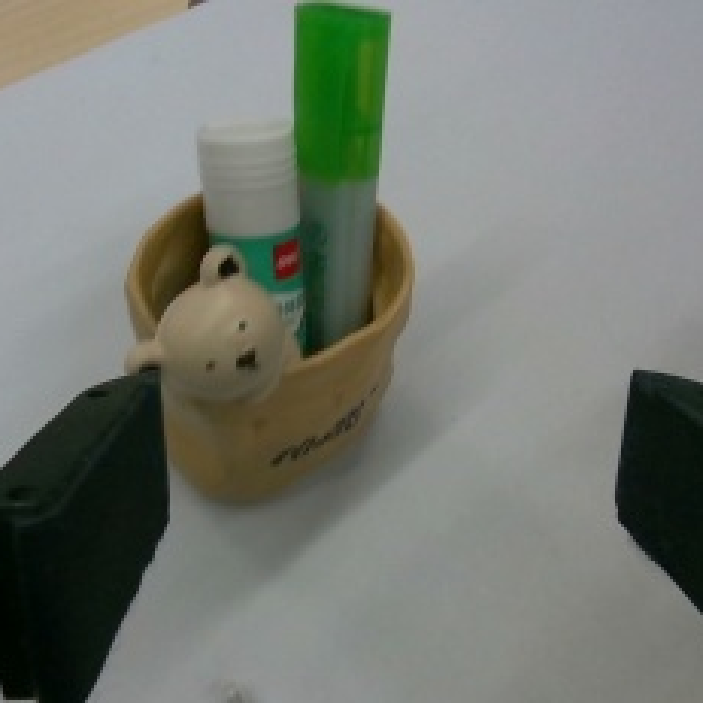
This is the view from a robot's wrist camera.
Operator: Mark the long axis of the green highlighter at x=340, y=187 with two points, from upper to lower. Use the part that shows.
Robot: x=343, y=2 and x=336, y=350
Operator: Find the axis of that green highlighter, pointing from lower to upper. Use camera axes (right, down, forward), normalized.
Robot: (0.03, -0.83, -0.56)
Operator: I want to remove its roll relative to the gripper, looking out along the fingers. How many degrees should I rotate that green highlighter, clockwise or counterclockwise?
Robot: turn it 1 degree CCW
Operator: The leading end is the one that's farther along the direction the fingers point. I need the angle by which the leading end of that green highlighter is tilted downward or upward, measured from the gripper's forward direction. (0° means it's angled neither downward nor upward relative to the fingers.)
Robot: 74 degrees down
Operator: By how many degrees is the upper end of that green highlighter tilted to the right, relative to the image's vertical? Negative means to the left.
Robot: 1
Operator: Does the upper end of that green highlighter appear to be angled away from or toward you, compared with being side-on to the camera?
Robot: toward
